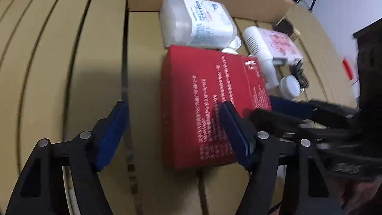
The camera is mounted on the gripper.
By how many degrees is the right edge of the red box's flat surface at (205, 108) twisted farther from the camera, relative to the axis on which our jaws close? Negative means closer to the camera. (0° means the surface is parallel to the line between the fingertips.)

13

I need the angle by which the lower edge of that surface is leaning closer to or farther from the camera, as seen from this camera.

17 degrees closer

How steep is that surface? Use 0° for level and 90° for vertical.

1 degree

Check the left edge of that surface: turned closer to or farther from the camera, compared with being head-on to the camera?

Closer

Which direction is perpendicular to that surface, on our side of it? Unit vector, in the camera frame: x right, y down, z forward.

[0.33, -0.27, -0.90]

